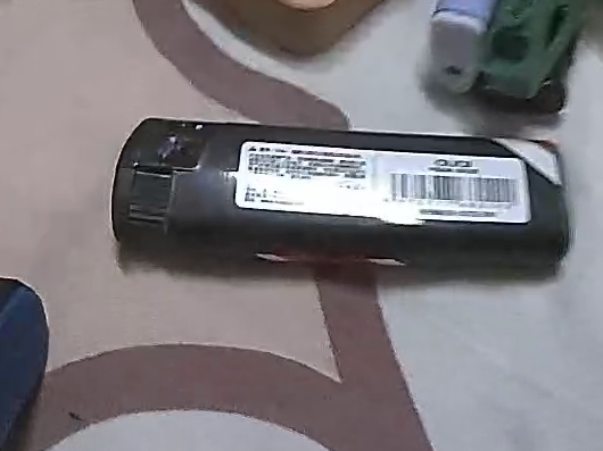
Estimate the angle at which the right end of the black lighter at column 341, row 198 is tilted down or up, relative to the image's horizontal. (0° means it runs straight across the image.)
4 degrees down.
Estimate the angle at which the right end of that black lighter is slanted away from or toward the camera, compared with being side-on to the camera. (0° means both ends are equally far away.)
4 degrees away.
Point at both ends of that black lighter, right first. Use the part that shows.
column 570, row 208 and column 113, row 180
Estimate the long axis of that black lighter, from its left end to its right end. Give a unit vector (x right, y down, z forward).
(1.00, 0.06, 0.01)
